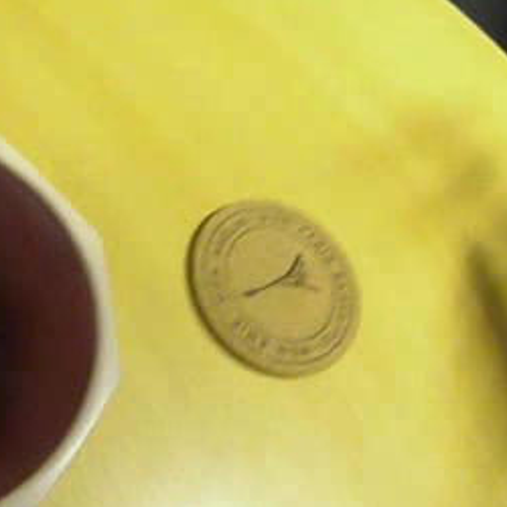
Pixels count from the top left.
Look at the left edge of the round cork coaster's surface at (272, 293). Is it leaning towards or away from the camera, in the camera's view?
Towards the camera.
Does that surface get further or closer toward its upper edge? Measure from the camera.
Further.
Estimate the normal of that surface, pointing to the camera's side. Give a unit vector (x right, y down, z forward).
(0.49, -0.46, -0.74)
